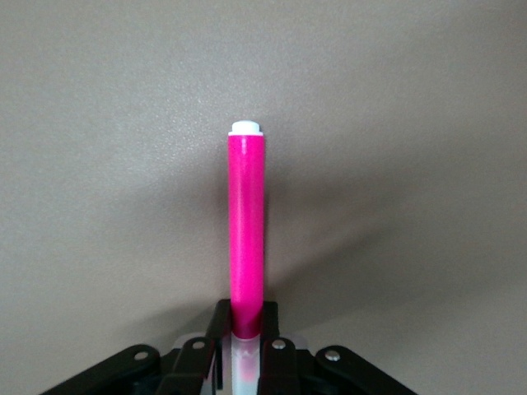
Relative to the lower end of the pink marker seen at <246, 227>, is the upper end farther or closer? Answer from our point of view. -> closer
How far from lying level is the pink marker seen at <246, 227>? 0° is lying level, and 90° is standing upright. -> 4°
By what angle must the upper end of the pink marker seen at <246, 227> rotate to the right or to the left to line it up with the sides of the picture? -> 0°
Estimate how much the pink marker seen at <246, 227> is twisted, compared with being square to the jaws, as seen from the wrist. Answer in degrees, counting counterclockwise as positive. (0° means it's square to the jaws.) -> -2
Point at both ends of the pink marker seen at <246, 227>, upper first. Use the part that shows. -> <247, 121> and <247, 338>
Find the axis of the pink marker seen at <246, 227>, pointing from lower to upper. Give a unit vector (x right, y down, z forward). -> [0.01, -0.98, -0.20]
